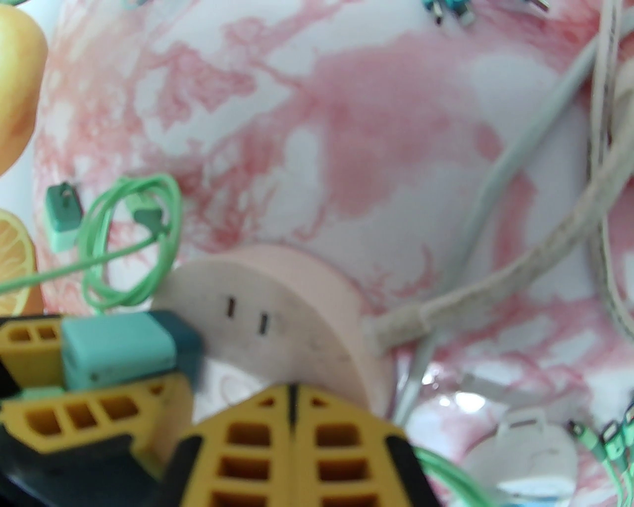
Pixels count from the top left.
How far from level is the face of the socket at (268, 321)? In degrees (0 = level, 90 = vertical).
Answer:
9°
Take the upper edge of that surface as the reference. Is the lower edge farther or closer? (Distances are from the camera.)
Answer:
farther
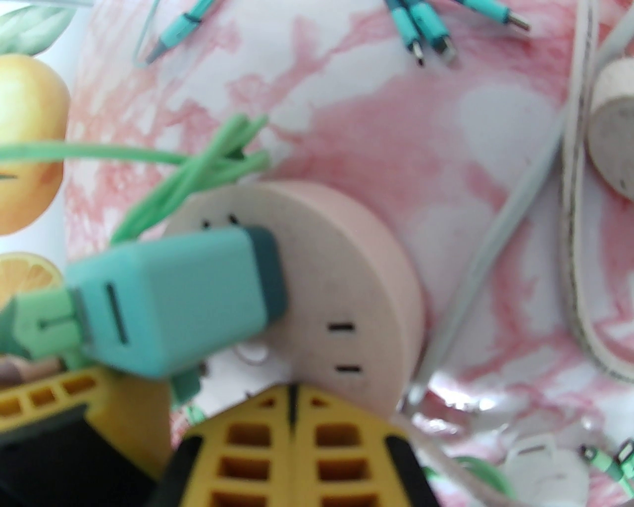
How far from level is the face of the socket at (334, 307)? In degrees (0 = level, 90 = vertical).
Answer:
9°
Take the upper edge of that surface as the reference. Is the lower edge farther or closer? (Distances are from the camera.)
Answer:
farther
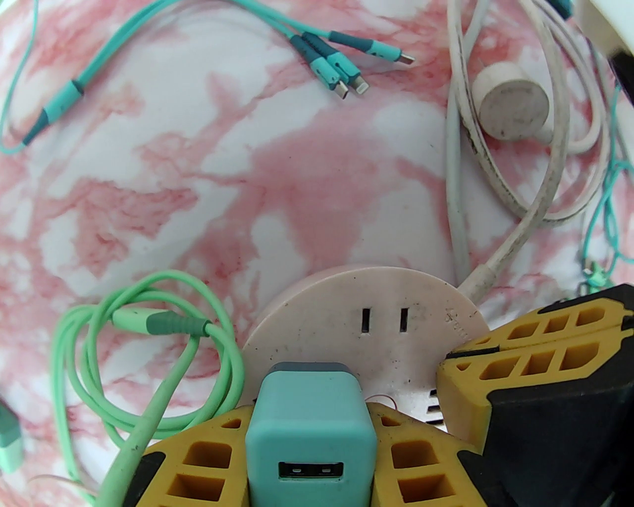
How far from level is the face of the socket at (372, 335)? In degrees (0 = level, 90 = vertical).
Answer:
2°
